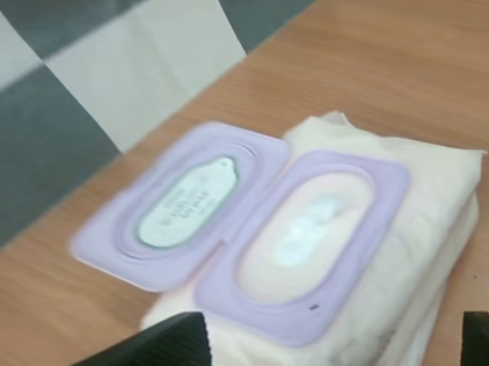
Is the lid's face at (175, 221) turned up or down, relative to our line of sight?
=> up
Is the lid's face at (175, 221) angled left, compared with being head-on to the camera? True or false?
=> true
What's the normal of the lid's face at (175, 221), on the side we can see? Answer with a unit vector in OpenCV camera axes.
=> x=-0.23, y=-0.73, z=-0.65
